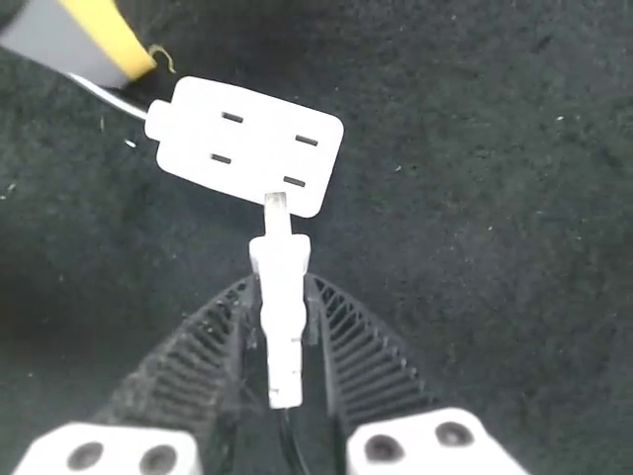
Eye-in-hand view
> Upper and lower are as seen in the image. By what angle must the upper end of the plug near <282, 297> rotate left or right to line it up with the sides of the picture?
turn it 4° right
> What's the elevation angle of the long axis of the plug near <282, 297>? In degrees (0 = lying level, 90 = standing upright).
25°
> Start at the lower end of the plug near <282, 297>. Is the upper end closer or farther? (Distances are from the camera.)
farther
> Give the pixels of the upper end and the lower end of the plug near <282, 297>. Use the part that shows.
<275, 194> and <289, 408>
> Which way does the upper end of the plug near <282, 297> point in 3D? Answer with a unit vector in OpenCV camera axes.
[-0.09, -0.95, 0.30]
